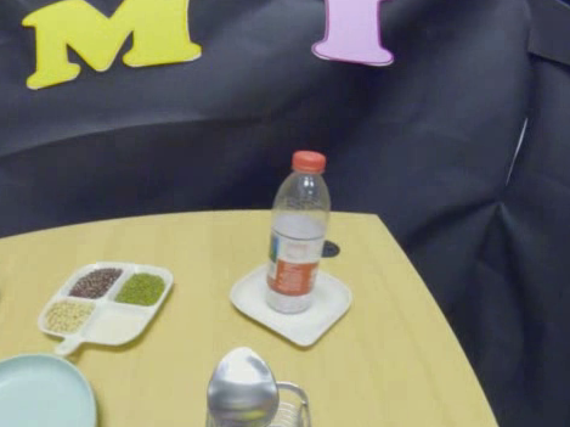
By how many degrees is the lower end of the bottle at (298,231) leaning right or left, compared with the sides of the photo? 8° left.
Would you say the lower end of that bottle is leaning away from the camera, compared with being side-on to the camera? Yes.
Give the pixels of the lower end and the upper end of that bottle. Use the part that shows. (287,313) and (309,151)
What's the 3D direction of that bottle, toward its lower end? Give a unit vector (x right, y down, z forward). x=-0.09, y=0.95, z=0.31
